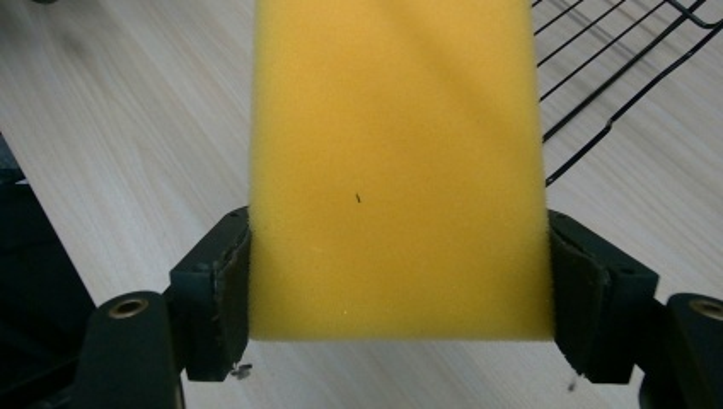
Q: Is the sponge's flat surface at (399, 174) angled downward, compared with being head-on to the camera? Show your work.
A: Normal (right, down, forward): [0.00, -0.10, -1.00]
Result: No
